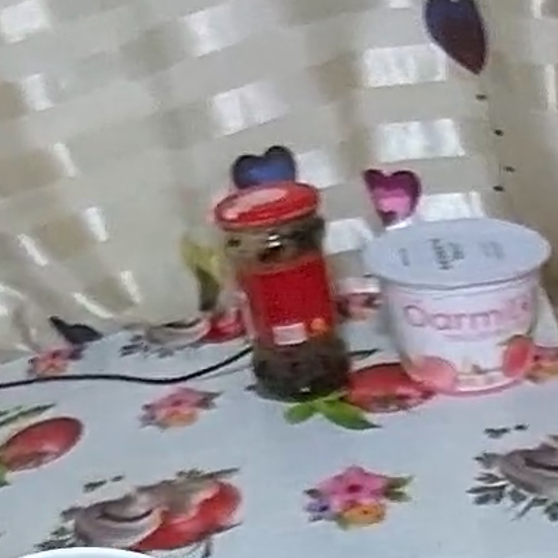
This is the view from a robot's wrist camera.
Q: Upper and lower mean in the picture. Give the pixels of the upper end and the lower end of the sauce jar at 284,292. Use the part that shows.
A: 259,185 and 307,399
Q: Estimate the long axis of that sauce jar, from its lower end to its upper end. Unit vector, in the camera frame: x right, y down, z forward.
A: [-0.20, -0.91, -0.35]
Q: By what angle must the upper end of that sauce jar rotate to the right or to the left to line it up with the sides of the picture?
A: turn it 13 deg right
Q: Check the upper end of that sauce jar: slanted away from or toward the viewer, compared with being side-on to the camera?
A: toward
